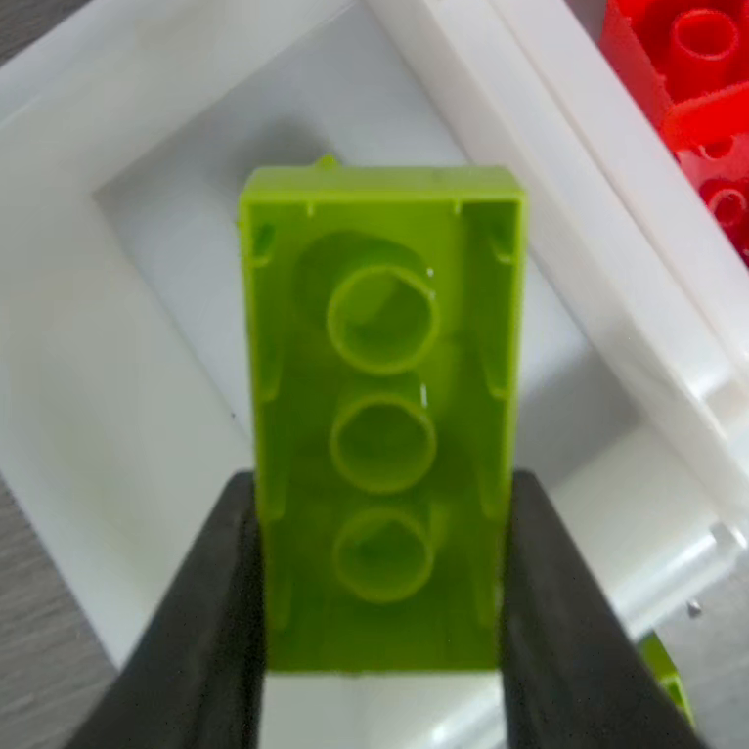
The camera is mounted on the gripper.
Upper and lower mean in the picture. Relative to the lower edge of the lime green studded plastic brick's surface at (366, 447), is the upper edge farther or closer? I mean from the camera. Closer.
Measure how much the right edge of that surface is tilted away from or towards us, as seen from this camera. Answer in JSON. {"direction": "none", "degrees": 0}
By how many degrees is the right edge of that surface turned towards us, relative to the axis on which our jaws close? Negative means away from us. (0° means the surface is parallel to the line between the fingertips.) 0
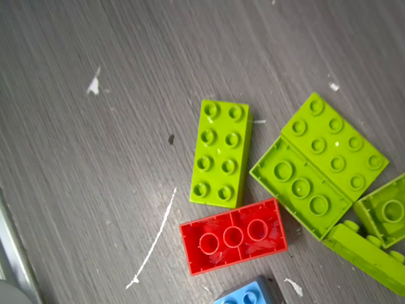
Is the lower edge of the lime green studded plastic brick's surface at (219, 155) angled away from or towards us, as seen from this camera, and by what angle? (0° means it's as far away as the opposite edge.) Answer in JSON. {"direction": "towards", "degrees": 15}
